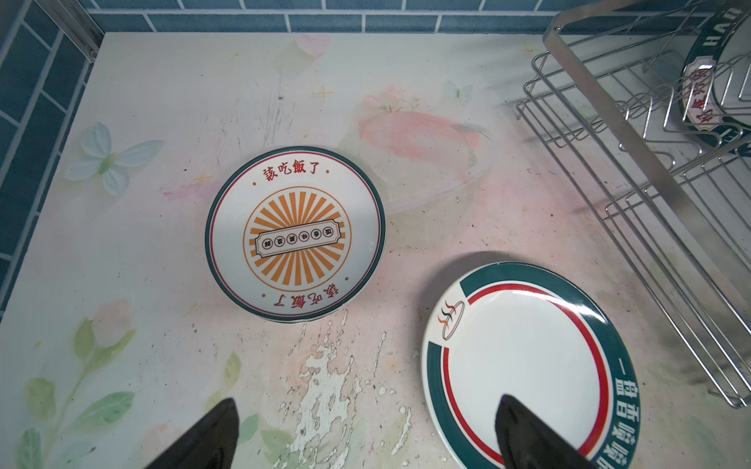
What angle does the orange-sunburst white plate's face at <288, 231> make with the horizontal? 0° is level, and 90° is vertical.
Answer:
0°
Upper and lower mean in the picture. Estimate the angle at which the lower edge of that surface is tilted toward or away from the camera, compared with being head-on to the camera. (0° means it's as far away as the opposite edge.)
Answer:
24° toward
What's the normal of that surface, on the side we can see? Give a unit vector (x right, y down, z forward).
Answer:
(0.07, -0.39, -0.92)
